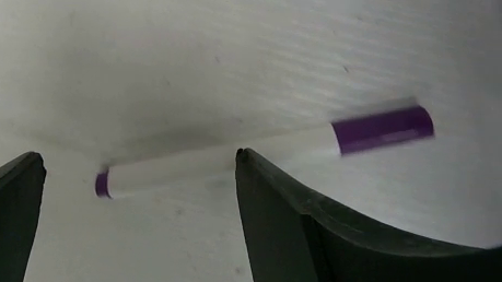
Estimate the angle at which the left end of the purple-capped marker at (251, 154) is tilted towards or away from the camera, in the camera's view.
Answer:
7° away
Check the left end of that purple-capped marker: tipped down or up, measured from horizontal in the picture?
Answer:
down
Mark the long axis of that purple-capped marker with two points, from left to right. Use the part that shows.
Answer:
(94, 184) and (431, 120)
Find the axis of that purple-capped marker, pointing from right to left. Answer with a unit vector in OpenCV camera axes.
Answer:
[-0.97, 0.21, 0.10]
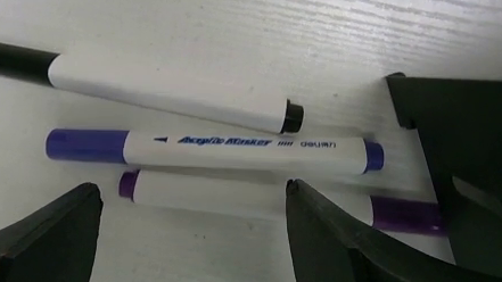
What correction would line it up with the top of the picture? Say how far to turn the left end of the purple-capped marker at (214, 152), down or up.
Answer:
turn it 3° down
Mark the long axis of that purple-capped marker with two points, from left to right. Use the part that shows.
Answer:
(46, 144) and (384, 160)
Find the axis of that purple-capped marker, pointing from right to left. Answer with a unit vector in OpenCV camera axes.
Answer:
[-1.00, -0.04, -0.05]
